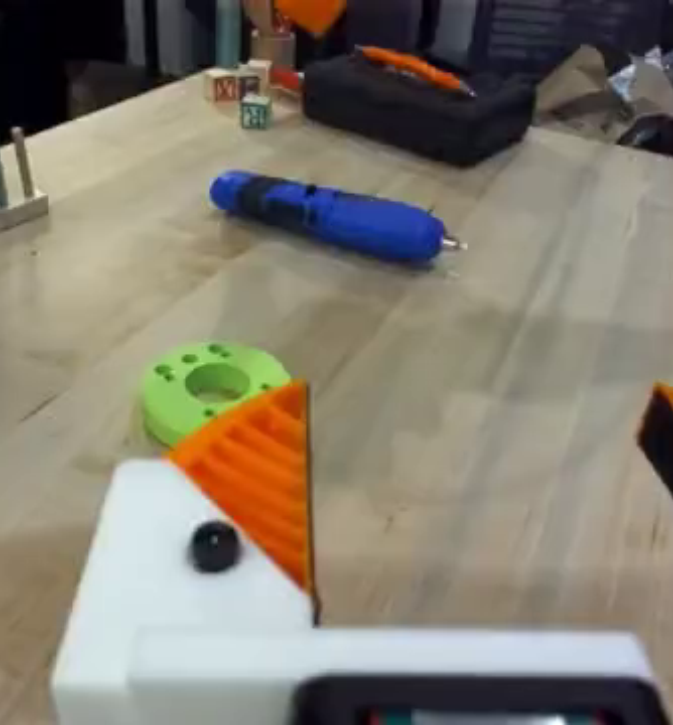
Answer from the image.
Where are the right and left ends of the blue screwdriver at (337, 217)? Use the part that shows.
(463, 250) and (211, 185)
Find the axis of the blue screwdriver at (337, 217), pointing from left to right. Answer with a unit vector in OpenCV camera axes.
x=0.90, y=0.30, z=-0.31
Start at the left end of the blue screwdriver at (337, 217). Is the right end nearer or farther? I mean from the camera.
nearer
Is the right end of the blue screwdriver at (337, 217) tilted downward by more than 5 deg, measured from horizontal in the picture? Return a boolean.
true
